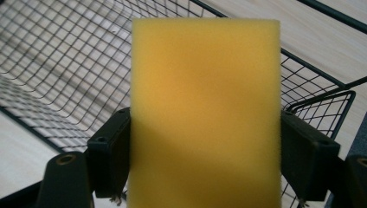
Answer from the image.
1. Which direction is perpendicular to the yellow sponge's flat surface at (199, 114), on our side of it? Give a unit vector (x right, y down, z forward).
(0.00, -0.01, -1.00)
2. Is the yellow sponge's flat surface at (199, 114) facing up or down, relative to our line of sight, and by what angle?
3 degrees down
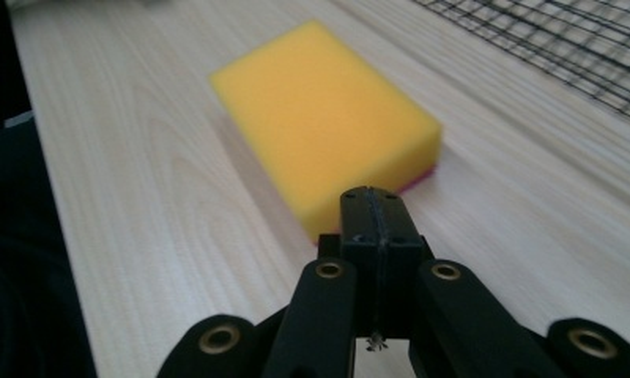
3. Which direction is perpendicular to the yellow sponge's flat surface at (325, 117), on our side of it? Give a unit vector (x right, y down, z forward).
(-0.22, -0.48, -0.85)
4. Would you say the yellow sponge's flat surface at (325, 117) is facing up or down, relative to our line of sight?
up
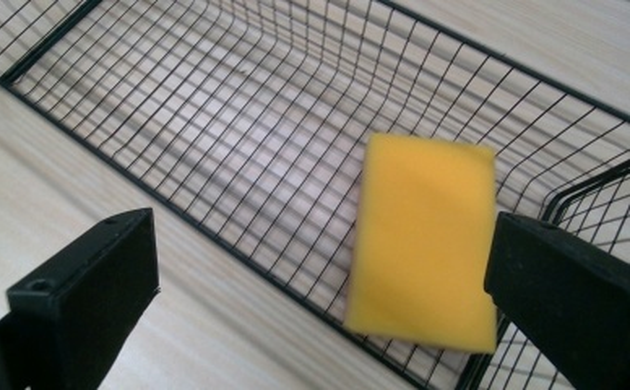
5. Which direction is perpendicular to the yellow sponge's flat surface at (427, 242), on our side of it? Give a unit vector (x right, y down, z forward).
(0.02, -0.33, -0.95)
